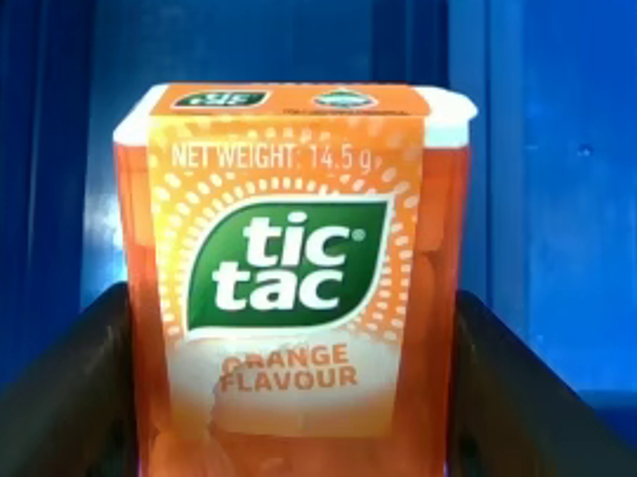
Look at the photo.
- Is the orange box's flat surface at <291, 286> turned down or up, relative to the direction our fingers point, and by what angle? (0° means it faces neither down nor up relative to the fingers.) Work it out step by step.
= Normal (right, down, forward): x=0.04, y=0.41, z=-0.91
Fingers: x=0.02, y=-0.65, z=0.76
Result: up by 16 deg
